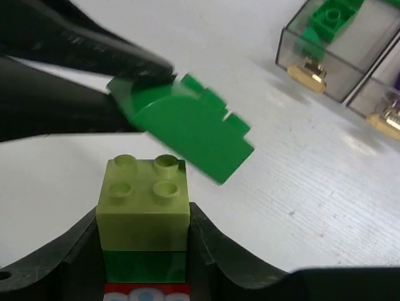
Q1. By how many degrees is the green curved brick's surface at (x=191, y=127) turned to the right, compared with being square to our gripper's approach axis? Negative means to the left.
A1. 20

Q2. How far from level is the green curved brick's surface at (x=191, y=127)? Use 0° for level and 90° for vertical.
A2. 51 deg

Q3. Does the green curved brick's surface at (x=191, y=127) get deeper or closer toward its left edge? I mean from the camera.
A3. closer

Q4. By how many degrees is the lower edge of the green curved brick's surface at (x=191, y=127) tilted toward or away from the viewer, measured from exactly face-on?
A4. 24 deg away

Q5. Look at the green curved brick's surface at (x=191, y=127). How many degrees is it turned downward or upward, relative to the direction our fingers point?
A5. 20 deg up

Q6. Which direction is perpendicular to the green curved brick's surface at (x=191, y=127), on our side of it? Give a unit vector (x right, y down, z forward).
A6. (0.42, 0.43, -0.80)

